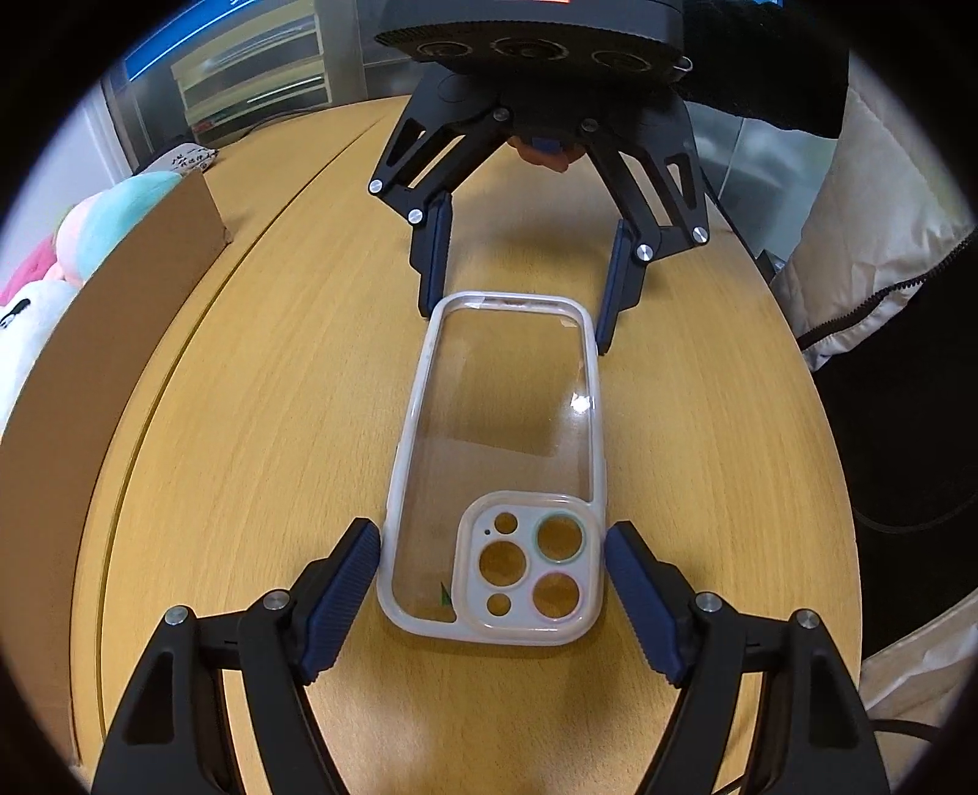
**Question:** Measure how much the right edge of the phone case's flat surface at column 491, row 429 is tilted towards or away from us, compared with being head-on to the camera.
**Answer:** 2 degrees away from us

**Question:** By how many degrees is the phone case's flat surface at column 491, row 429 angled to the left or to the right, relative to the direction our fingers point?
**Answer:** 1 degree to the right

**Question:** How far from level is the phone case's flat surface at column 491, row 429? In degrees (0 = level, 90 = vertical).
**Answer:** 2 degrees

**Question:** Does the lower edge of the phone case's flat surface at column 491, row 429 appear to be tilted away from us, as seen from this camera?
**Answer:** no

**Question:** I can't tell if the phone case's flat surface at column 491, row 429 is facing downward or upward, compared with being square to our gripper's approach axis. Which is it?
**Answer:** upward

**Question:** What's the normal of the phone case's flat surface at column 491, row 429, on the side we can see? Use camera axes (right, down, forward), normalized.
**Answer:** x=0.03, y=-0.53, z=-0.84

